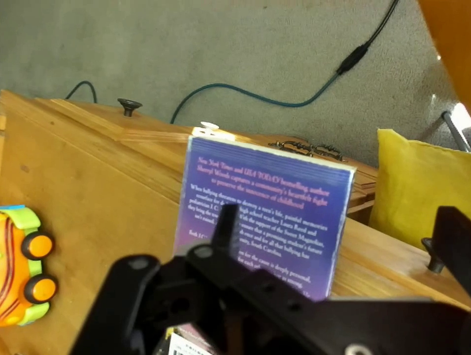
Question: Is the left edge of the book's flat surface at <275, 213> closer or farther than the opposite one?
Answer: Farther.

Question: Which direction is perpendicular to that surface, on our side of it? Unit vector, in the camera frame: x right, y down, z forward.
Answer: [-0.57, 0.03, -0.82]

